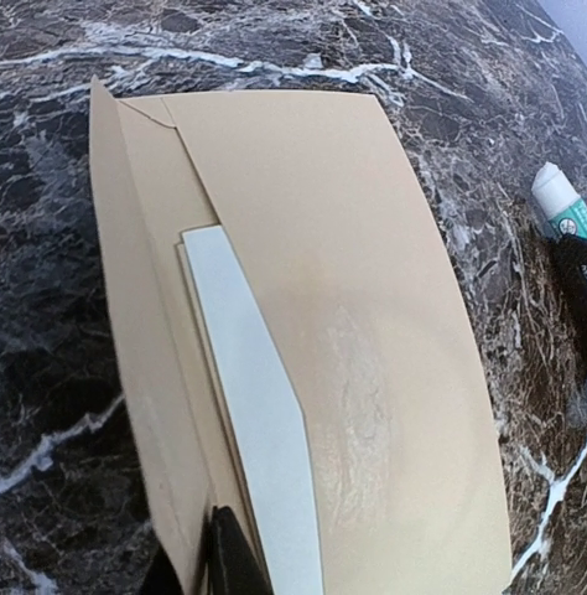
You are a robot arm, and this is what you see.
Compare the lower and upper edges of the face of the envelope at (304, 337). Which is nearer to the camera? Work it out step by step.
Normal (right, down, forward): [0.42, -0.26, -0.87]
Result: lower
